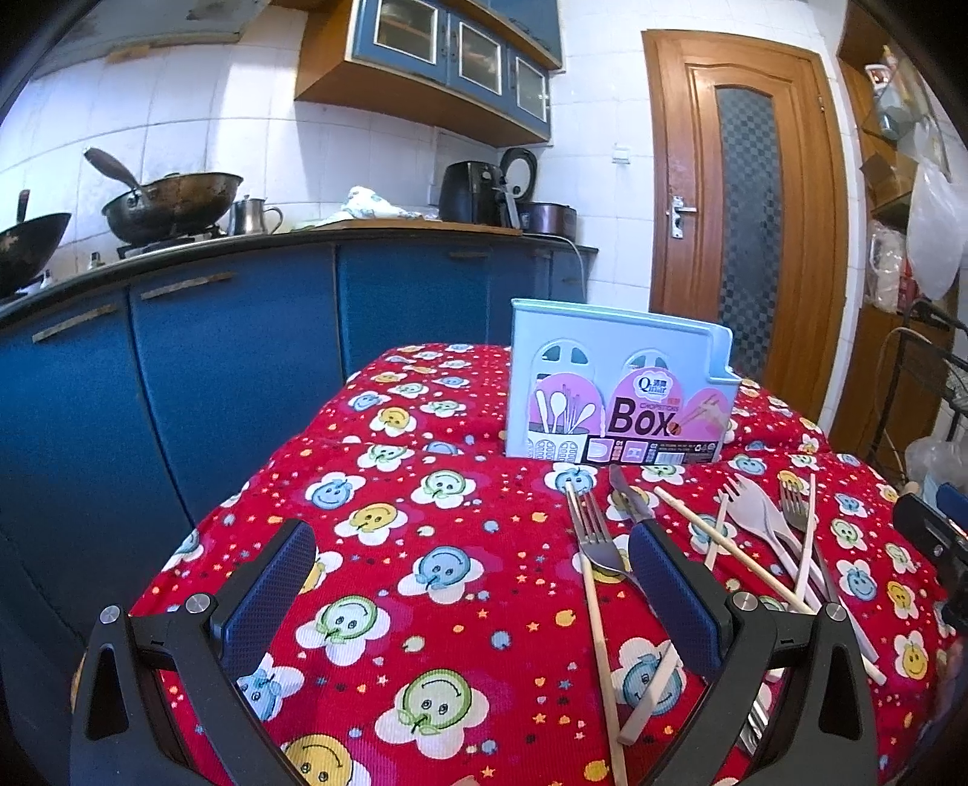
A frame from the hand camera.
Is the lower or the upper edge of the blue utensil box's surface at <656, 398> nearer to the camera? upper
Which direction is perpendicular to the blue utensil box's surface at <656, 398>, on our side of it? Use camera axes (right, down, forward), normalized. (0.02, 0.33, -0.94)
